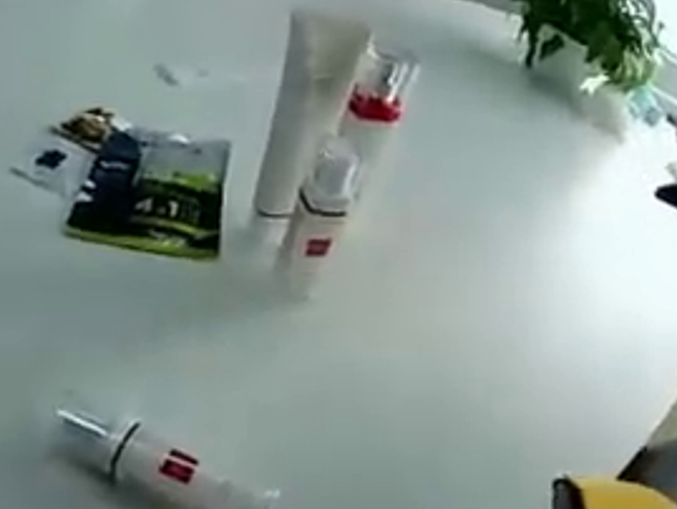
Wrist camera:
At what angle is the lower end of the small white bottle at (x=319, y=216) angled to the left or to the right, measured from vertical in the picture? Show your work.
Ends: lower (x=291, y=292); upper (x=345, y=141)
Result: Left by 20°
